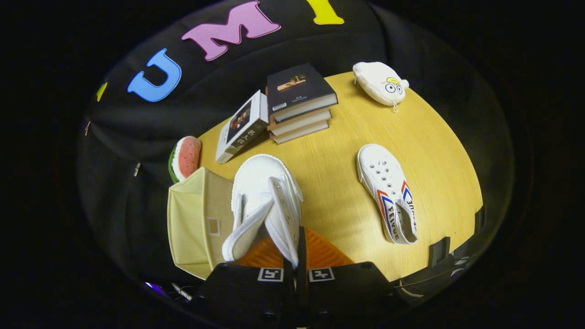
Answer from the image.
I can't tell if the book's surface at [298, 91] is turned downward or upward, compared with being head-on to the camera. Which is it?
Up
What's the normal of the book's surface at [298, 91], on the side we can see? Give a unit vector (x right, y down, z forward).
x=-0.37, y=-0.39, z=-0.84
